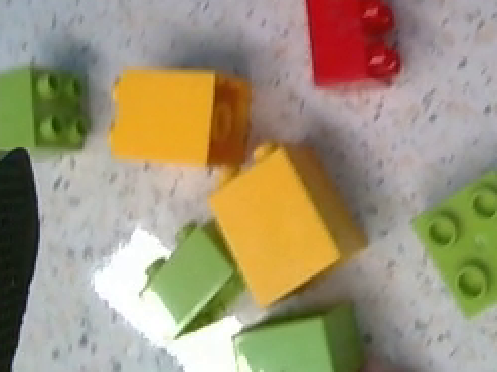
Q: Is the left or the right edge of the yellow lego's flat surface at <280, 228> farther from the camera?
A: left
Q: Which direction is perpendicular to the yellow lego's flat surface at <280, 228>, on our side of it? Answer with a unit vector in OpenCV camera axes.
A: (-0.38, 0.01, -0.92)
